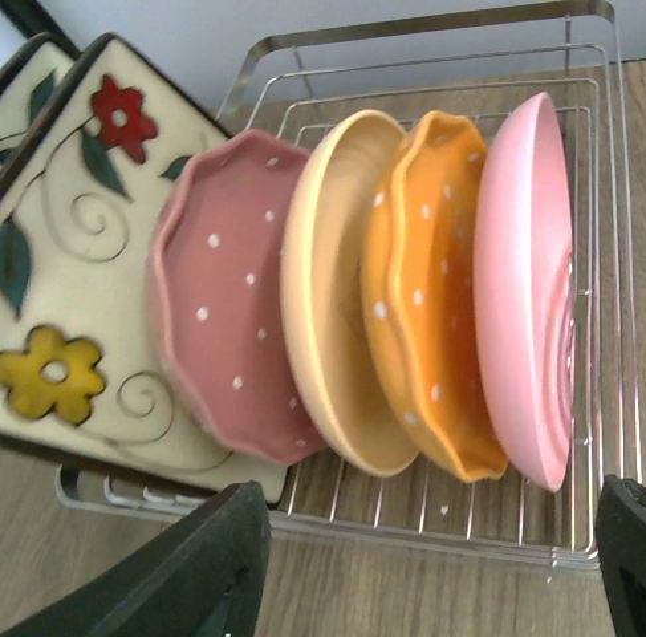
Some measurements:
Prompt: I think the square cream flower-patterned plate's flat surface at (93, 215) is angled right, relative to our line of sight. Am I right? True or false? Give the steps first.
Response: Normal (right, down, forward): x=0.78, y=-0.04, z=-0.63
Result: true

